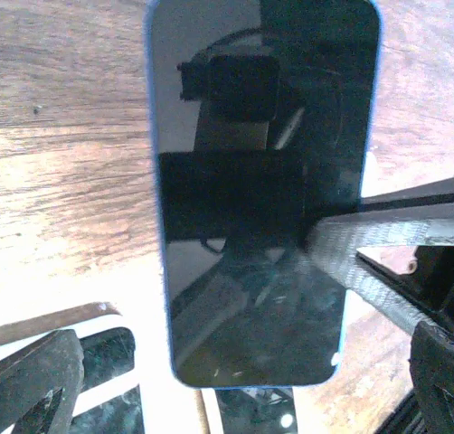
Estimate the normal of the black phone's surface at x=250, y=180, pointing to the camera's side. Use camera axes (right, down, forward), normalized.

[0.00, 0.36, -0.93]

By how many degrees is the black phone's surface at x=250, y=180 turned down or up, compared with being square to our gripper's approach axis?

Up by 3 deg.

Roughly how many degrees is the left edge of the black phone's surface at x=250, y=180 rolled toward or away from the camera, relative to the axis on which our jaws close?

Toward by 2 deg.

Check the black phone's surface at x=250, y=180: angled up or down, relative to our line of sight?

Down.

